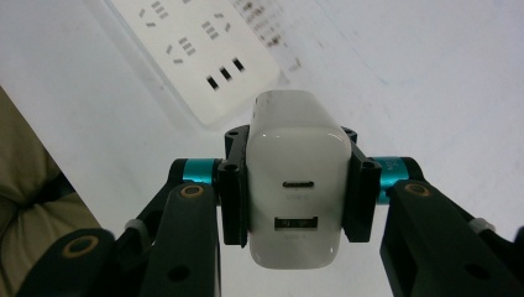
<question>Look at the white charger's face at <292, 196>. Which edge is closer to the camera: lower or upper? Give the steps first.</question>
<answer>Normal (right, down, forward): x=-0.01, y=0.33, z=-0.94
Result: Upper</answer>
